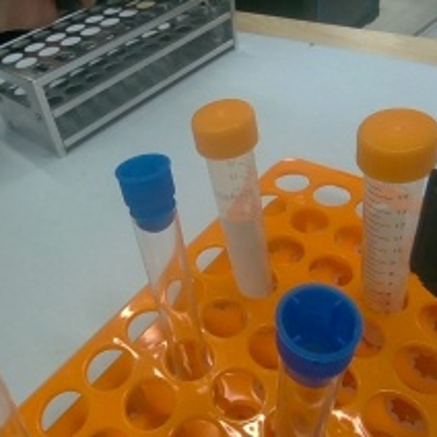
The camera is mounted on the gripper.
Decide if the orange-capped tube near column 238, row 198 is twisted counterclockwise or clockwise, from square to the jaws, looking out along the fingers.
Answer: Counterclockwise.
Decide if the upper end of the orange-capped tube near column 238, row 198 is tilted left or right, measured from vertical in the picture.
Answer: Left.
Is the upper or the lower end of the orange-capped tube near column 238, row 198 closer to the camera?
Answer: Upper.
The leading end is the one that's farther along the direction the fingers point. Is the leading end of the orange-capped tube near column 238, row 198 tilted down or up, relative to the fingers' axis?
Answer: Down.
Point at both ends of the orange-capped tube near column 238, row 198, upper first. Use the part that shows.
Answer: column 219, row 100 and column 256, row 298
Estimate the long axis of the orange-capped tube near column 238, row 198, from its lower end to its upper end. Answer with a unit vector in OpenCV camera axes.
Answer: [-0.16, -0.72, -0.67]
